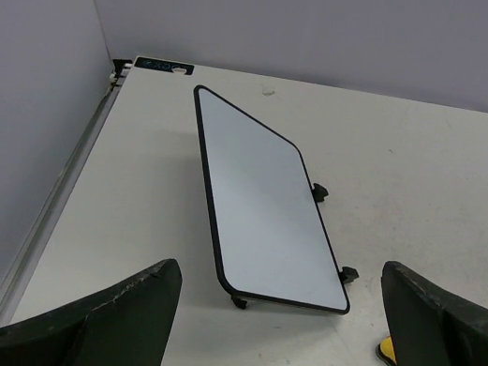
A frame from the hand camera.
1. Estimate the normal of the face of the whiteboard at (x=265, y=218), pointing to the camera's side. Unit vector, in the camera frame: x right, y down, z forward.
x=0.66, y=-0.55, z=-0.51
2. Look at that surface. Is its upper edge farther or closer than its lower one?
Farther
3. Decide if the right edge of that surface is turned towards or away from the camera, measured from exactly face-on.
Away from the camera
